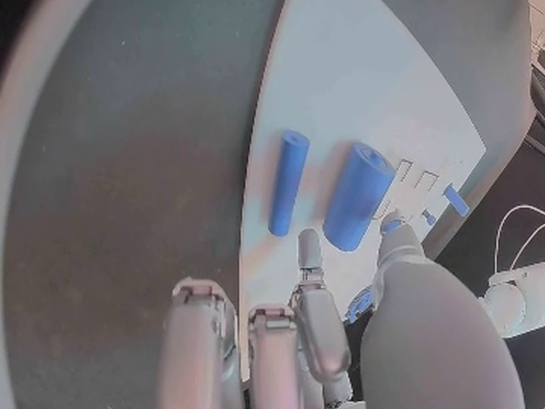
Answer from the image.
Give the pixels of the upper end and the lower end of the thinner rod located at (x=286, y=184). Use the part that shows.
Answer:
(x=298, y=133) and (x=276, y=236)
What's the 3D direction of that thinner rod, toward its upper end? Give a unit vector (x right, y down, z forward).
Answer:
[0.15, -0.79, -0.59]
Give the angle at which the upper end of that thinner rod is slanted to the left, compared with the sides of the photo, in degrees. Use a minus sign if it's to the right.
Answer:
-12
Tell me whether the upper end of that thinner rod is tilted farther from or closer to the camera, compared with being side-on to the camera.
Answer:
Closer.
